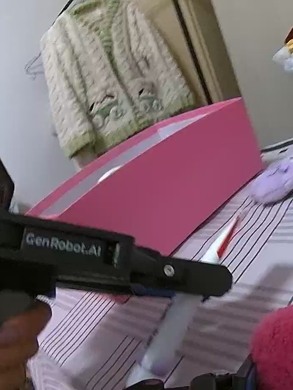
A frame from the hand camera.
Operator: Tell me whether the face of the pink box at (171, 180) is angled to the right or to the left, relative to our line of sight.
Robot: right
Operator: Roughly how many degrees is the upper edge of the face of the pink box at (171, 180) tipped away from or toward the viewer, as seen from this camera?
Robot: away by 5°
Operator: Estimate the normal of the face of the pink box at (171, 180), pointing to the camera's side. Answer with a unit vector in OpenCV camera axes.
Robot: x=0.55, y=-0.04, z=-0.83
